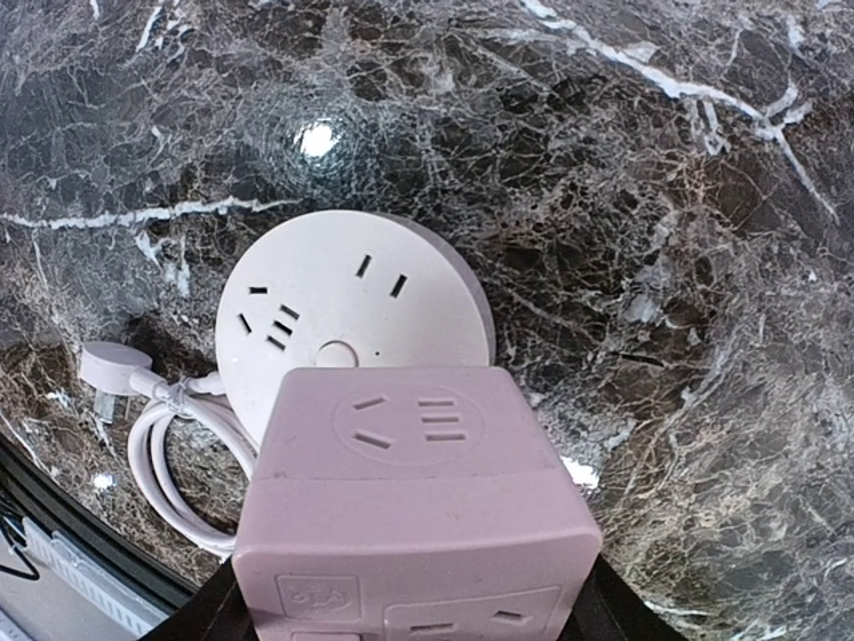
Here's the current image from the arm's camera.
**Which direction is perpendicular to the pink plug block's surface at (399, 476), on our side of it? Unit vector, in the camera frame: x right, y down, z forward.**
(0.06, -0.91, -0.40)

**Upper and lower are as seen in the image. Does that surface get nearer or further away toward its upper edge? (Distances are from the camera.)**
Further away.

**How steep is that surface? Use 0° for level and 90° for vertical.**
78 degrees.

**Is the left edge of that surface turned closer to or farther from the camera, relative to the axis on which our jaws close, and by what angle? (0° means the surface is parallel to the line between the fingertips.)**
Closer to the camera by 3 degrees.

